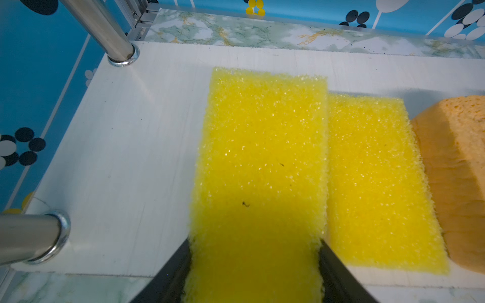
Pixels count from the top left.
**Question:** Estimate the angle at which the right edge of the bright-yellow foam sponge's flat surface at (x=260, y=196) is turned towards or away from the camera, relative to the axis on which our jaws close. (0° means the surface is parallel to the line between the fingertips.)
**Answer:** 0°

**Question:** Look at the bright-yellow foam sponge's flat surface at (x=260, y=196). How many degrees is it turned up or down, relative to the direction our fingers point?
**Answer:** up by 40°

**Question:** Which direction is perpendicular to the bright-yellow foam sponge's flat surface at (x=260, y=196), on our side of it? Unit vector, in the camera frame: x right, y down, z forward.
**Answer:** x=-0.06, y=-0.17, z=-0.98

